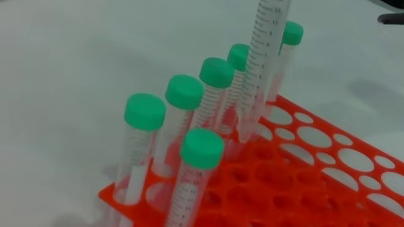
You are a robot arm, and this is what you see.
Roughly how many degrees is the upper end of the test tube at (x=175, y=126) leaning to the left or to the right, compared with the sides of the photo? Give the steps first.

Ends: upper (x=189, y=76); lower (x=160, y=176)
Result: 16° right

